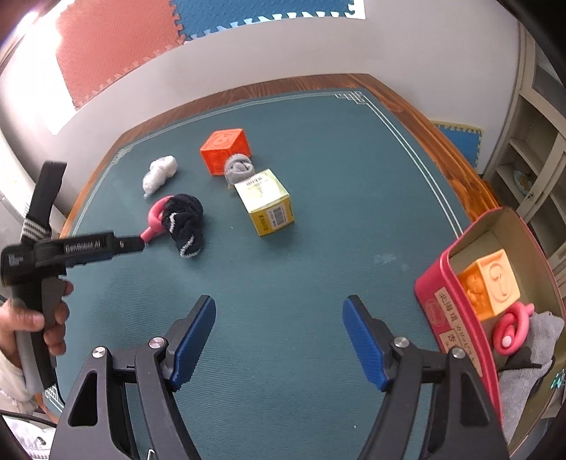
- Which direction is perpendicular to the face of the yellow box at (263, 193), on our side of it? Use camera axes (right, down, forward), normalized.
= (-0.14, -0.55, -0.83)
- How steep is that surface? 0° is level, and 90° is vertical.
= 1°
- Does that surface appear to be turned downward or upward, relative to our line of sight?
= Upward
